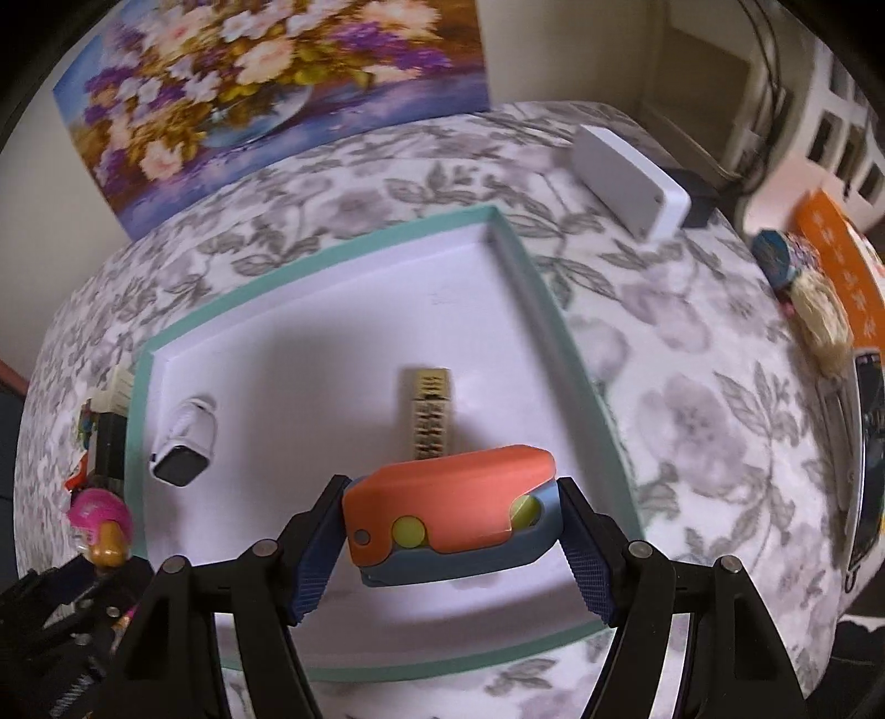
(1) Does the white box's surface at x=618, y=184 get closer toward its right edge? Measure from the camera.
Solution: yes
